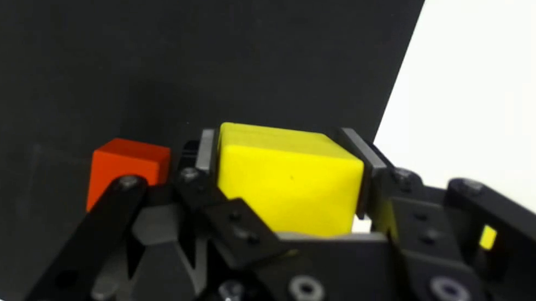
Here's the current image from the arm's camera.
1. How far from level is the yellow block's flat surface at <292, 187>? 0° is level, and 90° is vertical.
2 degrees
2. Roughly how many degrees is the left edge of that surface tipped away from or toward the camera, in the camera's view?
toward by 7 degrees
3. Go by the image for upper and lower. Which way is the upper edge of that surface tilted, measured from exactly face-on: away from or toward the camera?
toward
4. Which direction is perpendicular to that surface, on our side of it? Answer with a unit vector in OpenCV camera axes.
x=0.06, y=0.34, z=-0.94
